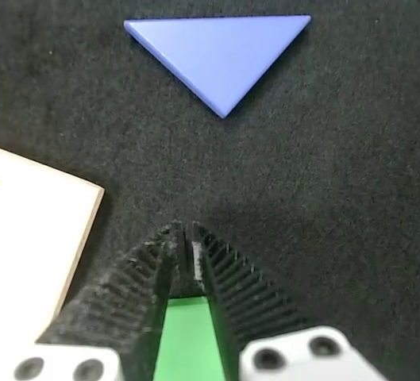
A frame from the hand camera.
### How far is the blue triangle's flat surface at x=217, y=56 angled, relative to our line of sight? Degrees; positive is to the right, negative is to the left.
4

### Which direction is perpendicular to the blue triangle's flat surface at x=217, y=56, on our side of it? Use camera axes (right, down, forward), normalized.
[0.05, 0.08, -1.00]

